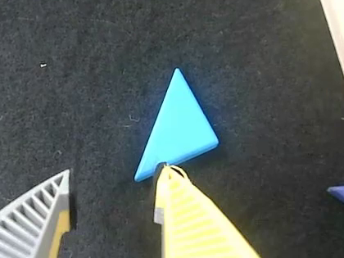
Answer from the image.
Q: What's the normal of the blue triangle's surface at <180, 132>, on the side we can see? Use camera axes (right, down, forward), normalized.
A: [-0.05, -0.21, -0.98]
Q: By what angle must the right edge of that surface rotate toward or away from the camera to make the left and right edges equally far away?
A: Turn it away from the camera by 2°.
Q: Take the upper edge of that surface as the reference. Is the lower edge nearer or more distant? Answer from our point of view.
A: Nearer.
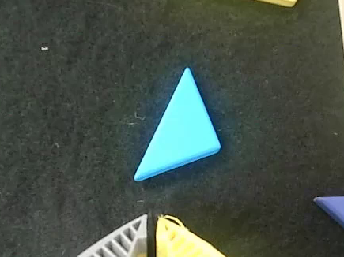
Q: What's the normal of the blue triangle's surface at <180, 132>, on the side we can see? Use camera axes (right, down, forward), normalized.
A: [-0.08, -0.23, -0.97]
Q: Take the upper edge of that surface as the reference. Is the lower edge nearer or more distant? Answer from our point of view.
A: Nearer.
